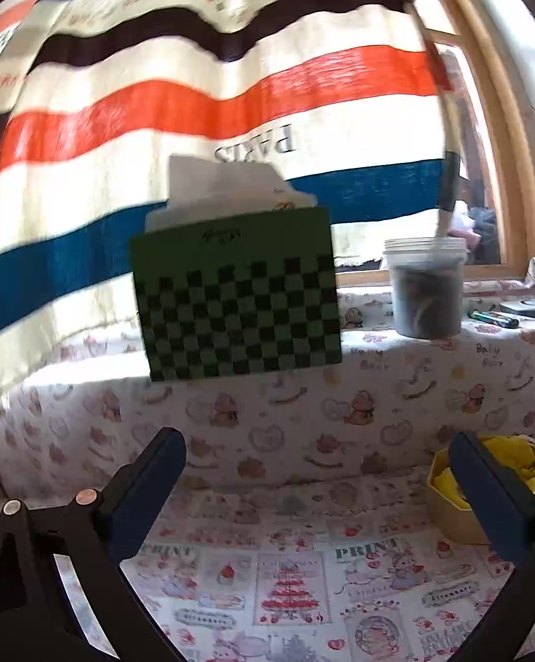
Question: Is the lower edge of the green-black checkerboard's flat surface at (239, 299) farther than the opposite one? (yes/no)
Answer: yes

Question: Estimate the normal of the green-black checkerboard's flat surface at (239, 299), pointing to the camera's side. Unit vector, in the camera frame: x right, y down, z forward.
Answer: (-0.05, 0.24, -0.97)

